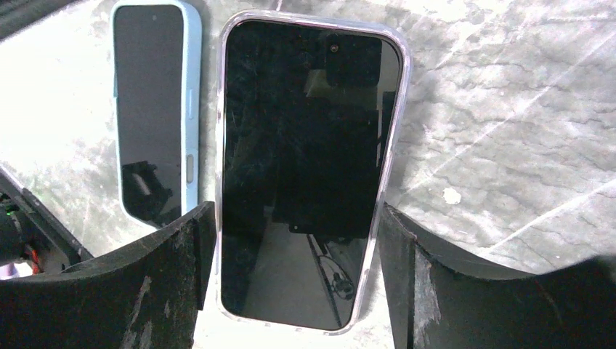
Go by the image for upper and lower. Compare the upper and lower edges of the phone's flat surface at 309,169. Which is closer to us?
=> Upper.
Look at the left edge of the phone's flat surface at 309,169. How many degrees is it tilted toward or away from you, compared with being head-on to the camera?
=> 6° away.
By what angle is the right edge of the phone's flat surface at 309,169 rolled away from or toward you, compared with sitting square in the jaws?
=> 5° toward.
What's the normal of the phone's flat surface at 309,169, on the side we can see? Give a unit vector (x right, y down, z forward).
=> (-0.11, 0.33, -0.94)
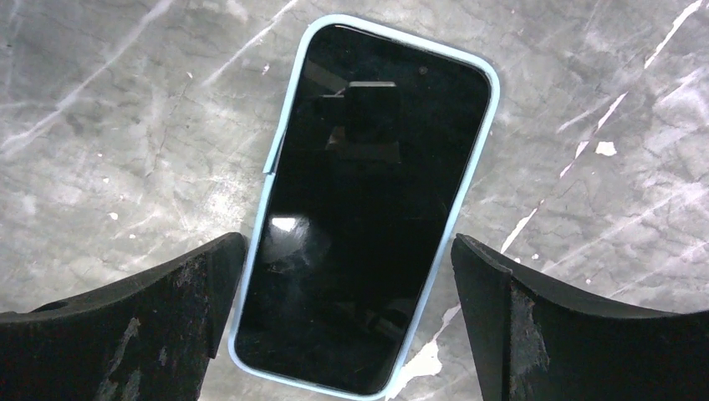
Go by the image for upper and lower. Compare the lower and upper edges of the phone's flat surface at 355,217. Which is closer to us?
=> Upper.
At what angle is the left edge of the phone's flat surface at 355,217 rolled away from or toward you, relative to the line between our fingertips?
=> 1° toward.
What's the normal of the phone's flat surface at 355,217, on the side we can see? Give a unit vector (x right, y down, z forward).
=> (0.00, 0.24, -0.97)
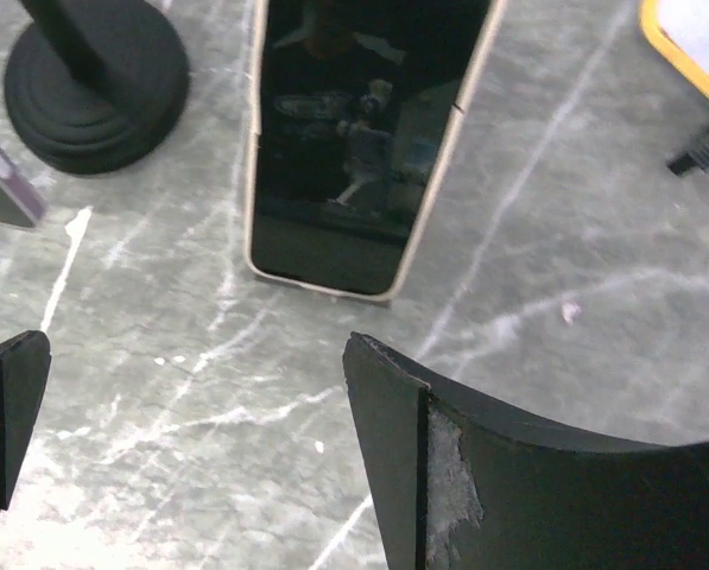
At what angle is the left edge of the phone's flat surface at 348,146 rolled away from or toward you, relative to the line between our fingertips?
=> 17° away.
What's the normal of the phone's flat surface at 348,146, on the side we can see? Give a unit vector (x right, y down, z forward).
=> (-0.11, 0.70, -0.70)
